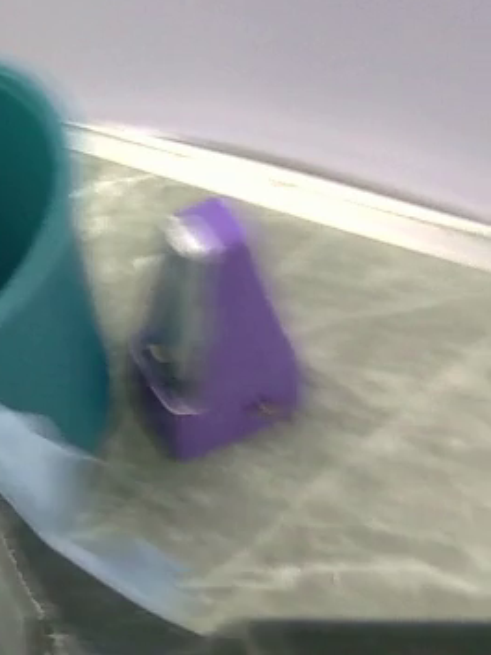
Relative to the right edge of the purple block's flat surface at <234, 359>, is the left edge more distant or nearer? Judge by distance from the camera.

Nearer

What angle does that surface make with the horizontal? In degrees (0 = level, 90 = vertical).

82 deg

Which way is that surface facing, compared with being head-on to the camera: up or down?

Down

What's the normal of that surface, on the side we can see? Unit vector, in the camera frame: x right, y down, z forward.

x=0.52, y=0.63, z=-0.57

